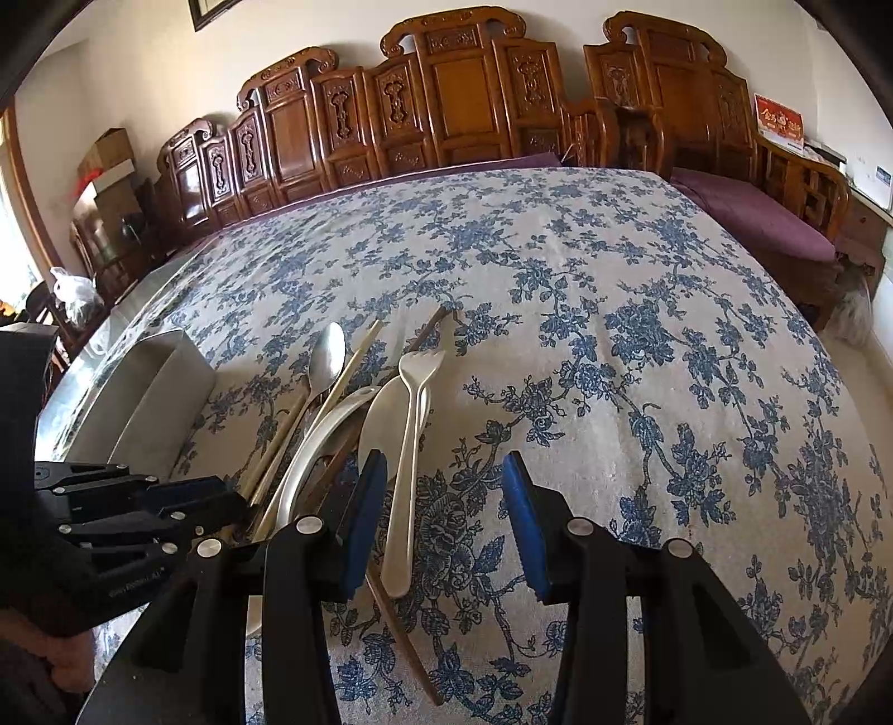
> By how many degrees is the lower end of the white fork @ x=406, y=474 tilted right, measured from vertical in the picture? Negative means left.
-6
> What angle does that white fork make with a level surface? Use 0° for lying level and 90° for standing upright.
9°
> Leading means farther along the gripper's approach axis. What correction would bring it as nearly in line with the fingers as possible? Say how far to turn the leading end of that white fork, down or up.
turn it 42° down
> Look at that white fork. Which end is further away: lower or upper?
the upper end
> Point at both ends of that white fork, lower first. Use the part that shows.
x=395, y=598 and x=420, y=348
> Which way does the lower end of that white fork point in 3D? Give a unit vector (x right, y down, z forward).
x=-0.05, y=0.82, z=-0.58
